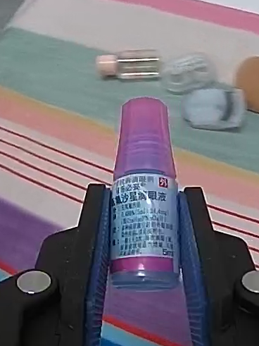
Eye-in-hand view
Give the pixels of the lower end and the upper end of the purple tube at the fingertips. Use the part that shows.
(x=146, y=289) and (x=142, y=97)

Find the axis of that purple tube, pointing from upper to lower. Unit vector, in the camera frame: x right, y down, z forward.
x=-0.01, y=0.77, z=-0.63

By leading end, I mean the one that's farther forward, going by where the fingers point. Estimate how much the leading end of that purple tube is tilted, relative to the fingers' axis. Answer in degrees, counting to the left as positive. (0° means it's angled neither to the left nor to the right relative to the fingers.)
0

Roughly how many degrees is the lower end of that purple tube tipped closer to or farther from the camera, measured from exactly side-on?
Closer to the camera by 39 deg

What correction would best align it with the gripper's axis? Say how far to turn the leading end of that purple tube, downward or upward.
Turn it downward by 25 deg

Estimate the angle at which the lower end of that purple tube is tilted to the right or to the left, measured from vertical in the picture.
To the right by 1 deg

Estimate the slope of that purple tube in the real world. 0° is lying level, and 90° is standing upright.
11 deg

